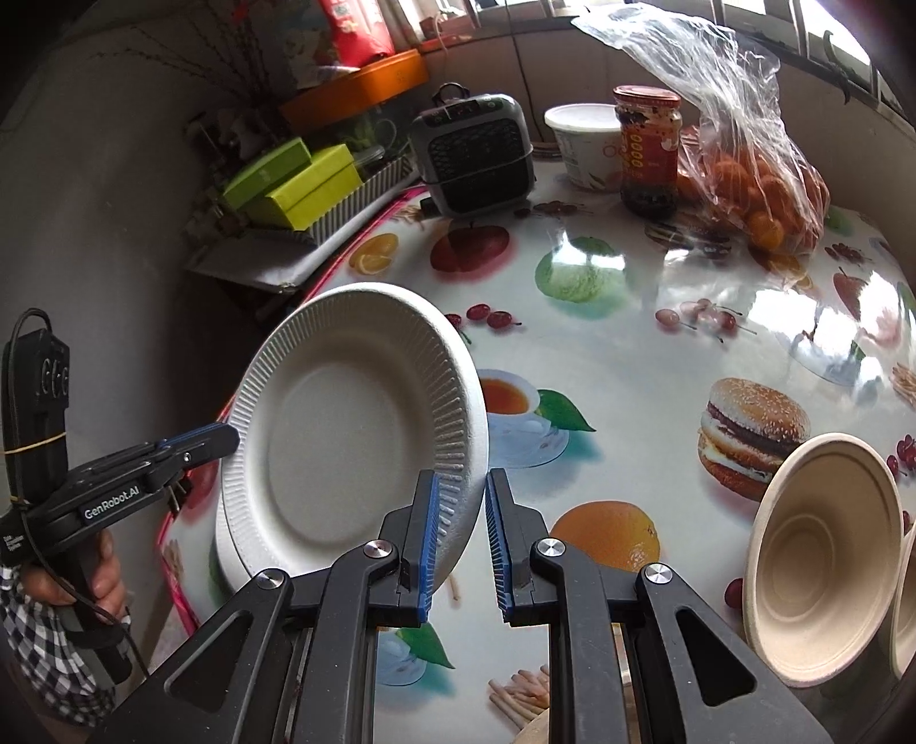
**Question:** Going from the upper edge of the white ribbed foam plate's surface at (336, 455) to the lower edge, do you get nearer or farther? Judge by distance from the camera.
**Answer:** Nearer

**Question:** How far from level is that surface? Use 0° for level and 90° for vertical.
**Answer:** 14 degrees

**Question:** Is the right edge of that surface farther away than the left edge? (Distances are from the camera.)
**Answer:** No

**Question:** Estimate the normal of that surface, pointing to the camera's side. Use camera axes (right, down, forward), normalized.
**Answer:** (-0.36, -0.34, -0.87)

